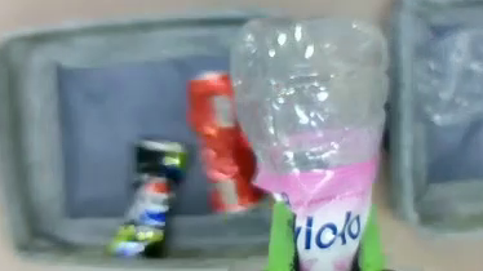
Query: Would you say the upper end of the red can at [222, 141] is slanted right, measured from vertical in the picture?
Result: No
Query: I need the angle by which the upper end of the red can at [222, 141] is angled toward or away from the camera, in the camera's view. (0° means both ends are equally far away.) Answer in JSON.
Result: {"direction": "away", "degrees": 1}
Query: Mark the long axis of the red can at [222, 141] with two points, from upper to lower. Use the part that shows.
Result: [204, 73] and [242, 210]
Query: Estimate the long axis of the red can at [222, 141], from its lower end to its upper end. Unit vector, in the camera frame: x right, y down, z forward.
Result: x=-0.27, y=-0.96, z=0.01
